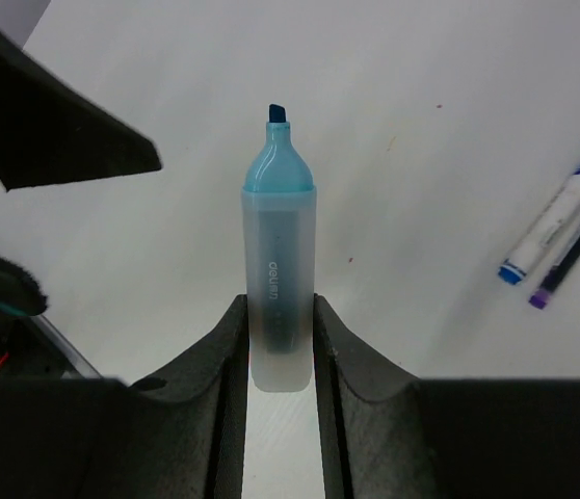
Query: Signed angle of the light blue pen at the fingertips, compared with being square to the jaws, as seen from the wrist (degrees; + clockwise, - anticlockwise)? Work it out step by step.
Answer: Ends: upper <277, 105>; lower <283, 391>
Axis, lower to upper (right, down, forward): (-0.01, -0.94, -0.33)
Fingers: (-0.01, -0.76, 0.65)
Result: -1
